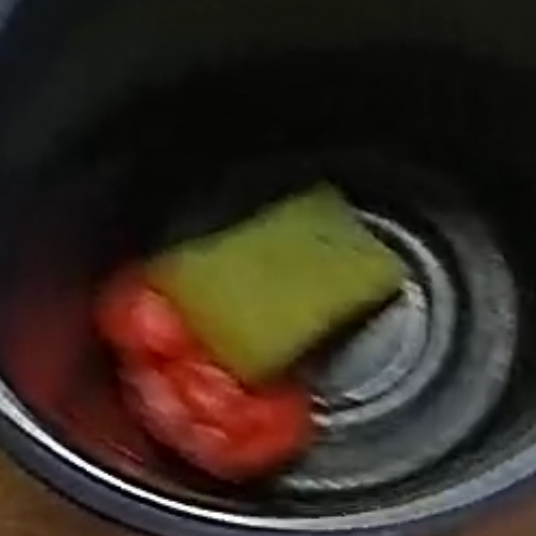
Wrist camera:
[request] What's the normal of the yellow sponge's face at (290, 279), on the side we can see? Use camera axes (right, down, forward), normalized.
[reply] x=0.19, y=-0.35, z=-0.92
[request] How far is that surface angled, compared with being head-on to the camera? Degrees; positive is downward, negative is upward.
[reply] -20
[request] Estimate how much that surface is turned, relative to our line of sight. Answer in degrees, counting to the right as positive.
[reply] 12
